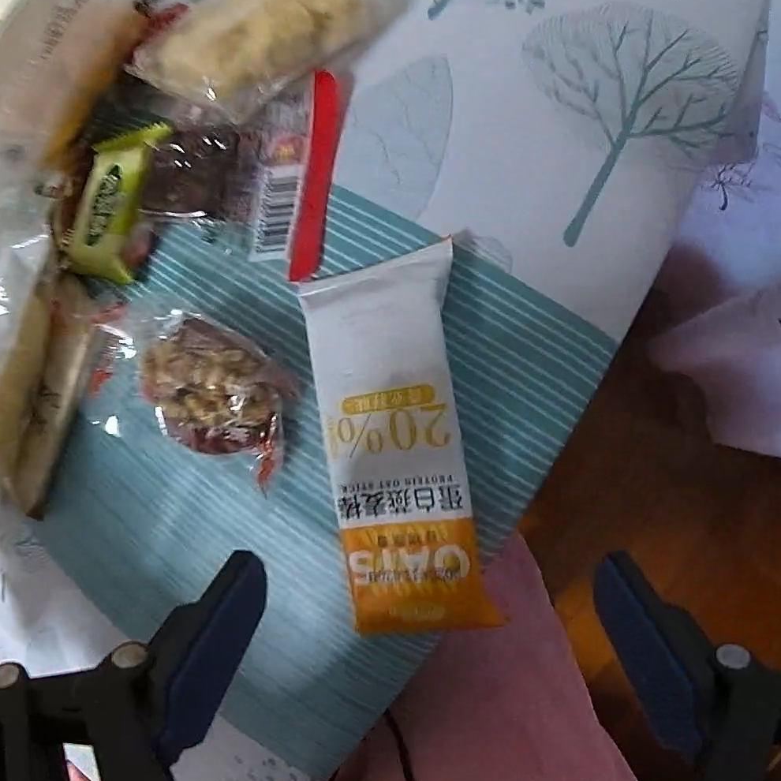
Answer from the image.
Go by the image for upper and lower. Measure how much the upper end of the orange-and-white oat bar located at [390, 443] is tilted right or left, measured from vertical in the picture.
Left by 7 degrees

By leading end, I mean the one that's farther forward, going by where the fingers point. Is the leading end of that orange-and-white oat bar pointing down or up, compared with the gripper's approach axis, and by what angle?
Up by 74 degrees

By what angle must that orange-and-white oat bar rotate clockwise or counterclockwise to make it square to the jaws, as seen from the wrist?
Turn it clockwise by 8 degrees

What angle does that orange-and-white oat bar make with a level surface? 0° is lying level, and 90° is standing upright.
4 degrees

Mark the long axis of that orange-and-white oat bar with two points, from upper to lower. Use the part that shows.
[368, 247] and [417, 637]

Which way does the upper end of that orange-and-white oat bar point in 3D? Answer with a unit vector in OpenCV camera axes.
[-0.12, -0.99, 0.10]

